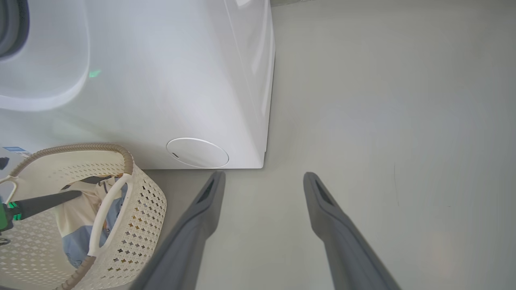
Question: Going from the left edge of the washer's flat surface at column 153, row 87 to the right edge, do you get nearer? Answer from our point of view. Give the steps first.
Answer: Normal (right, down, forward): (-0.09, 0.83, -0.55)
Result: yes

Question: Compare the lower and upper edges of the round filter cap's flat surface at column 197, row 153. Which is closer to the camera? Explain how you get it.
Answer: Normal (right, down, forward): (-0.09, 0.83, -0.54)
Result: the upper edge

